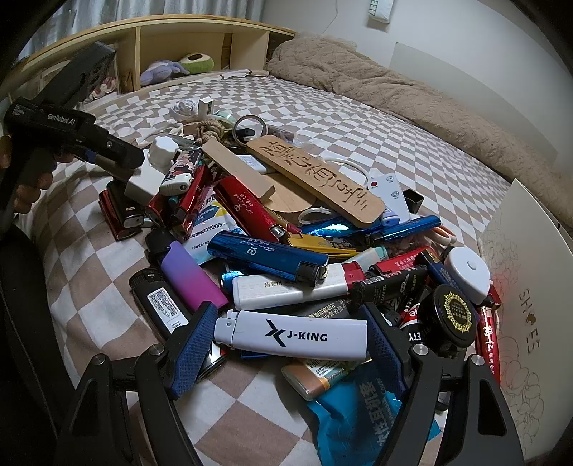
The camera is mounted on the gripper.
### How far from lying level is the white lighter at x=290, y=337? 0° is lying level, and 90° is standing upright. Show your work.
Ends: right x=367, y=341; left x=215, y=326
Axis, left to right (right, down, forward): (0.98, 0.02, -0.19)
Up: (0.16, -0.69, -0.71)
Result: 16 deg

